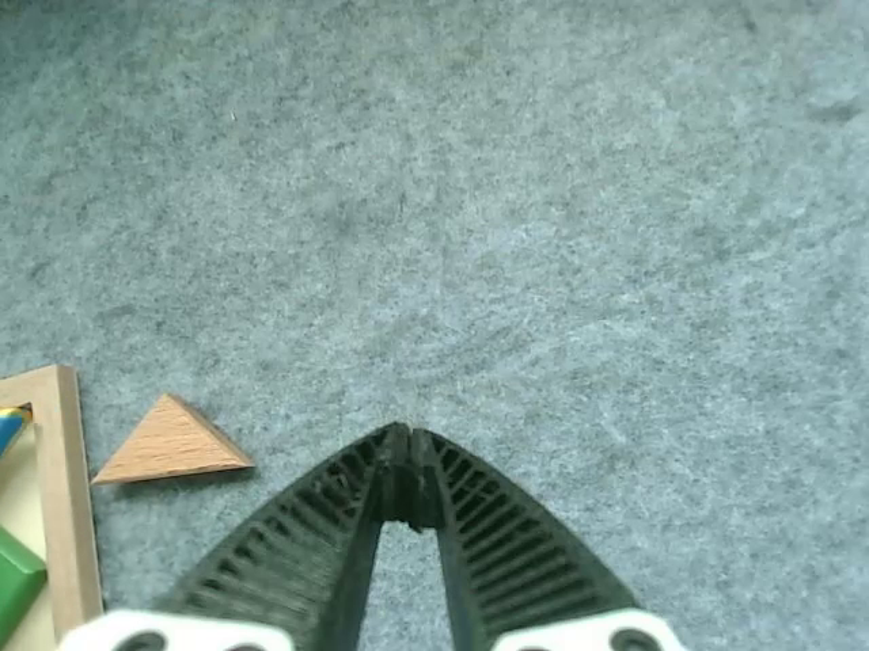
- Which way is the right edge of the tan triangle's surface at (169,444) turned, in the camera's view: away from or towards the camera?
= Towards.
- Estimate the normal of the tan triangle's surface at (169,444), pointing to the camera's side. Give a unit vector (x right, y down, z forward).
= (-0.14, -0.22, -0.96)
